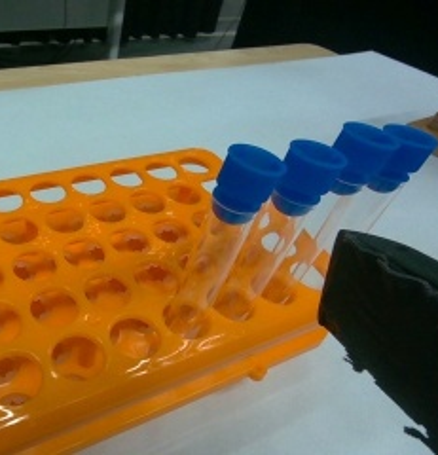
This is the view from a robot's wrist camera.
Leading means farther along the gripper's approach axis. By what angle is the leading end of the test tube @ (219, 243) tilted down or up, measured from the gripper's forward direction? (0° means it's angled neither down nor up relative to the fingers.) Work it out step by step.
Ends: lower (178, 333); upper (261, 148)
Axis, upper to lower (right, down, forward): x=-0.28, y=0.69, z=0.67
Fingers: x=-0.31, y=-0.30, z=0.90
Result: 61 degrees down
